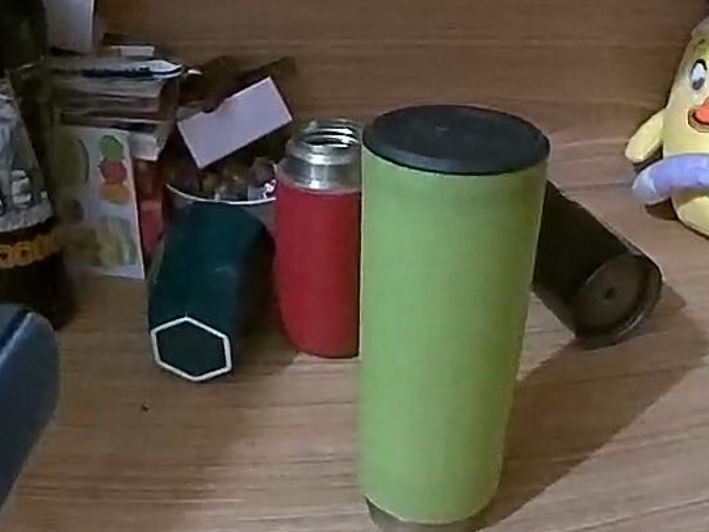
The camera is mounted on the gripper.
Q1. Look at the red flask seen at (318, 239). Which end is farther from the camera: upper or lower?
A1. lower

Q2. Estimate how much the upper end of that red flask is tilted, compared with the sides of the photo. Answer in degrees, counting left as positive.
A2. -1

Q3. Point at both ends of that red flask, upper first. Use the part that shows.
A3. (321, 119) and (316, 358)

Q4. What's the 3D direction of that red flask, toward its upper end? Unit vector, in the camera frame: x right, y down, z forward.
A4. [0.04, -0.89, -0.46]

